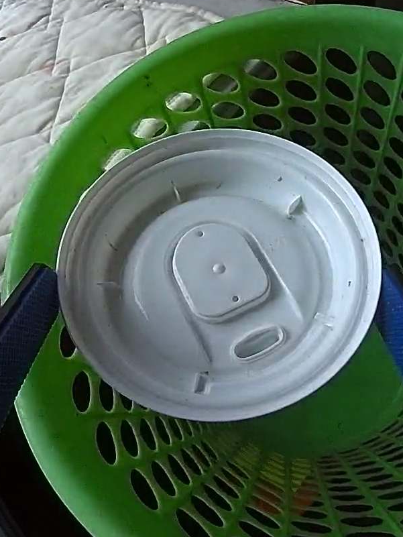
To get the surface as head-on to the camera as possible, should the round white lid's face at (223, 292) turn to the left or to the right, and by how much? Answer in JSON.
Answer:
{"turn": "right", "degrees": 3}
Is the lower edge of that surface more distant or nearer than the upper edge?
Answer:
nearer
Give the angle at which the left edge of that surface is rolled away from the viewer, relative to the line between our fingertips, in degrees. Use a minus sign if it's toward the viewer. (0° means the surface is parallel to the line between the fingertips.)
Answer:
5
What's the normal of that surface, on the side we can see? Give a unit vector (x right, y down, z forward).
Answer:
[-0.11, -0.29, -0.95]
